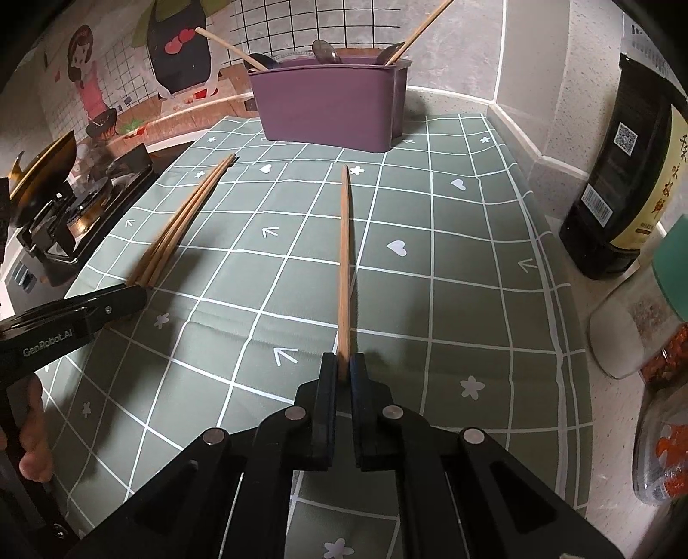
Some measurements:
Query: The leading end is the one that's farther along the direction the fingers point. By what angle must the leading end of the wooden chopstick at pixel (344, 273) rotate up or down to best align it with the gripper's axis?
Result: Turn it down by 39°.
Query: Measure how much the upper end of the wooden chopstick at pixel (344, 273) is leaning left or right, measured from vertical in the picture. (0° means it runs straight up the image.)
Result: Right by 1°.
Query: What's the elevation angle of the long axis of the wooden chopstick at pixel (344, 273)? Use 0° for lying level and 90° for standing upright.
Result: 2°.
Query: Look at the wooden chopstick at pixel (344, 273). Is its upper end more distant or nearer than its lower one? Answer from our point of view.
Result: More distant.
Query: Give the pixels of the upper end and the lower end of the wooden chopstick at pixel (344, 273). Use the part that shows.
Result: (345, 164) and (343, 381)
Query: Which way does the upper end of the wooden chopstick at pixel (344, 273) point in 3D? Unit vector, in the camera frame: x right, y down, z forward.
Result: (0.01, -0.78, 0.63)
